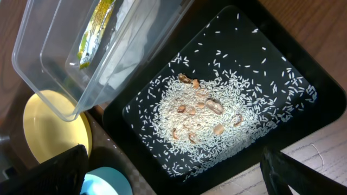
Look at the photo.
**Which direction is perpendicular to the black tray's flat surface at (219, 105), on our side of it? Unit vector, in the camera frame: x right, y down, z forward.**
x=-0.34, y=0.18, z=-0.93

